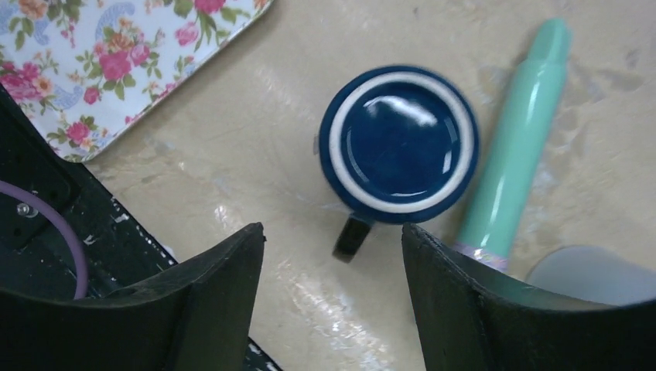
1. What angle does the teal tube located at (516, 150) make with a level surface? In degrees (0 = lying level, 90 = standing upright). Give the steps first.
Ends: upper (559, 19); lower (478, 262)
Axis, lower to upper (right, down, forward): (0.35, -0.94, 0.06)
Up: (-0.08, -0.03, -1.00)
Result: 4 deg
